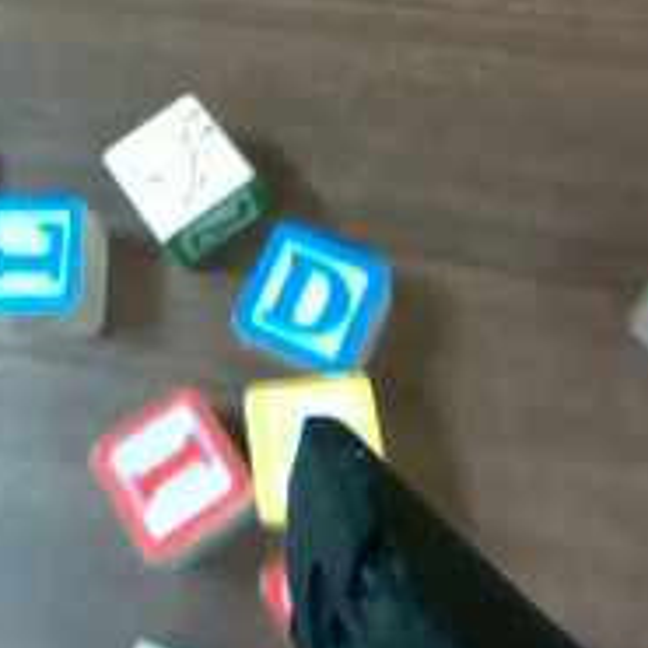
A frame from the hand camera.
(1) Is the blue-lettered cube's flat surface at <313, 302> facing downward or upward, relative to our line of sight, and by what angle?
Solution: 14 deg upward
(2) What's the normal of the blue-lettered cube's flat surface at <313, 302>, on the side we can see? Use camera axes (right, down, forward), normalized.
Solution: (-0.06, -0.22, -0.97)
